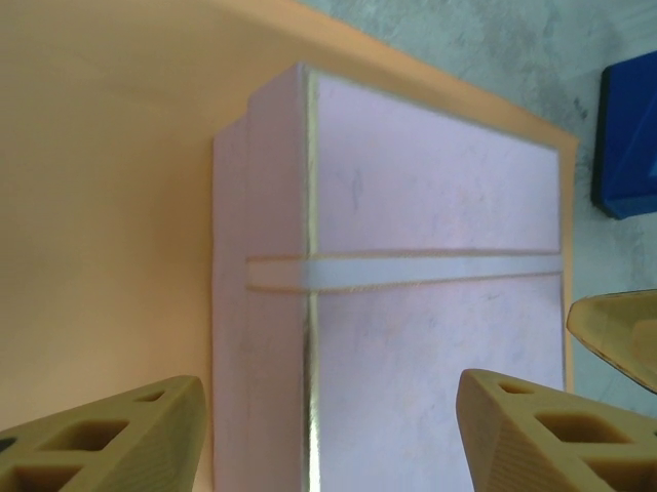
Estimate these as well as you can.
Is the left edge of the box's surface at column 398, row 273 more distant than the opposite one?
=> No
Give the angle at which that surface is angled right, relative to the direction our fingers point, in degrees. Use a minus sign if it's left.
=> 40
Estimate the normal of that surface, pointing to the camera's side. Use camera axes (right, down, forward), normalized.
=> x=0.60, y=-0.03, z=-0.80
